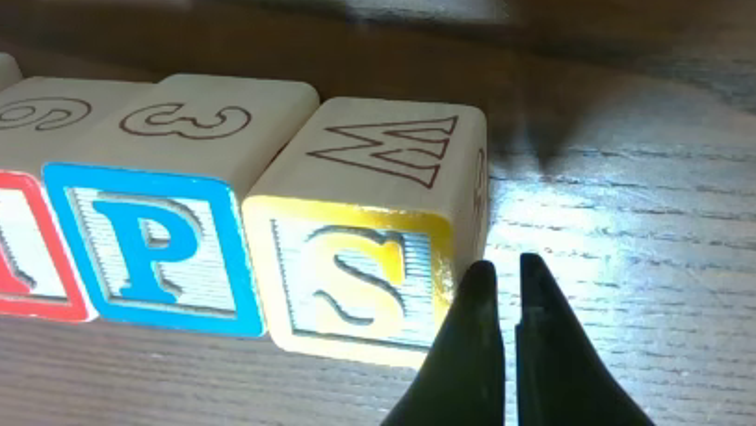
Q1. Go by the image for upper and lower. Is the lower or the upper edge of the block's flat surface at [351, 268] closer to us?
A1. the upper edge

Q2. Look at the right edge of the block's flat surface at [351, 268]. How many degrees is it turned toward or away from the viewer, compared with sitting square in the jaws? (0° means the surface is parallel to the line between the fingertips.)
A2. 7° toward the viewer

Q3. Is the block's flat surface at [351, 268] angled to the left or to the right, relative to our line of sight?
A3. to the left

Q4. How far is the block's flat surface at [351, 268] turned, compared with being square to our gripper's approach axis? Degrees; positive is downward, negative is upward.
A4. 1

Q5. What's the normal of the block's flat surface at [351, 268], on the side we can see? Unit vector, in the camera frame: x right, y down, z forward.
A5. (-0.28, 0.60, -0.75)

